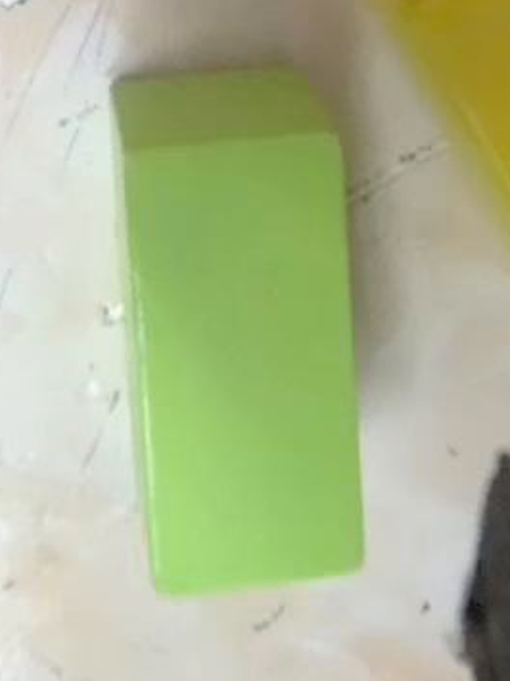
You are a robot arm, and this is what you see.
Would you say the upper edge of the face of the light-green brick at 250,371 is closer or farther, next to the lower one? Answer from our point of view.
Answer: closer
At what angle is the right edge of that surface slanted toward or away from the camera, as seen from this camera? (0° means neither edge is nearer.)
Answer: away by 10 degrees
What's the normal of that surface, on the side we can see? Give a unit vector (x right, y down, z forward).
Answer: (0.15, 0.43, -0.89)
